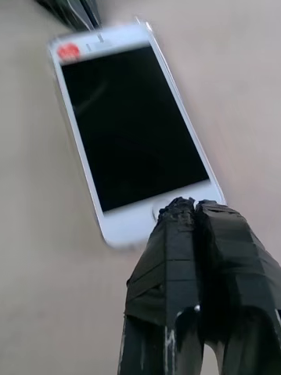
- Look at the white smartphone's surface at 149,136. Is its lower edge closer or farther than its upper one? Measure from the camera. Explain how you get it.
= Normal (right, down, forward): [-0.02, -0.32, -0.95]
Result: closer
